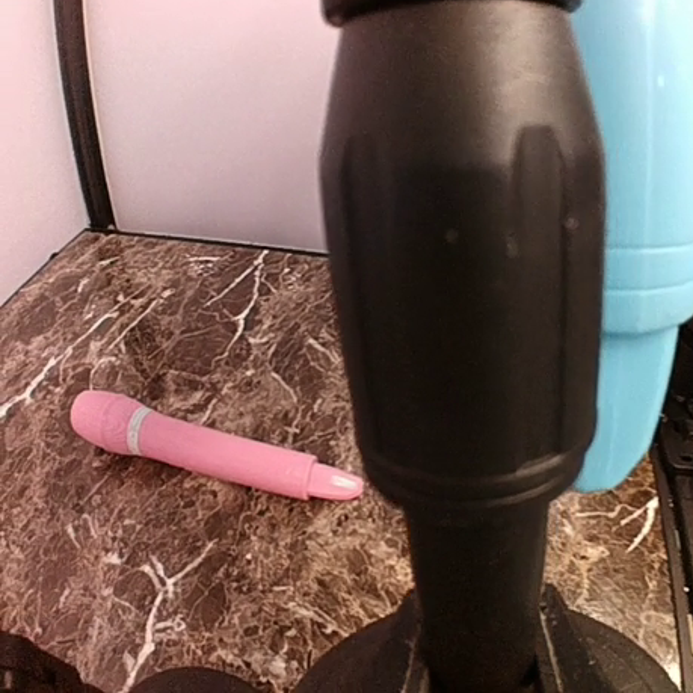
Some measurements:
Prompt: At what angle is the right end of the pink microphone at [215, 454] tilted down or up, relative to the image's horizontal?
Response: Down by 16°.

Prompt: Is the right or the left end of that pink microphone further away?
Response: Left.

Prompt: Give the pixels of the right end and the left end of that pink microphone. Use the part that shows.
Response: [362, 490] and [71, 408]

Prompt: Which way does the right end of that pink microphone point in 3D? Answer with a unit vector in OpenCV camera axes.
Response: x=0.97, y=0.20, z=-0.16

